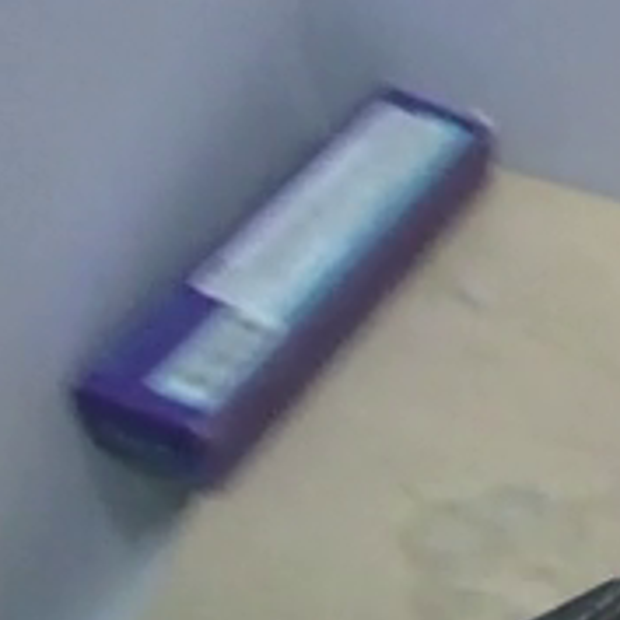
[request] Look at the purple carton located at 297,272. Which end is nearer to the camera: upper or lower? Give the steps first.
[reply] Ends: upper 456,101; lower 122,459
Axis, lower to upper (right, down, forward): x=0.54, y=-0.69, z=0.48
Result: lower
